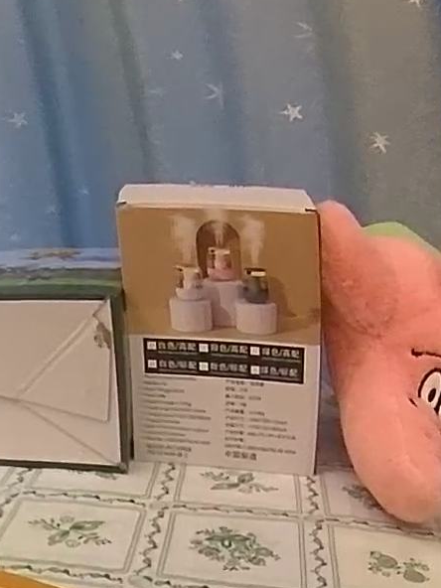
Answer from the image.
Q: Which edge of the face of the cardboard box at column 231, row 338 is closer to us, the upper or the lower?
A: Upper
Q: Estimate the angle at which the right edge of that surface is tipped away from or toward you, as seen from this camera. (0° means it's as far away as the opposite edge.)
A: 0 degrees
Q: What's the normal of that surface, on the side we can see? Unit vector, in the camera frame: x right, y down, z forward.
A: [-0.01, 0.19, -0.98]
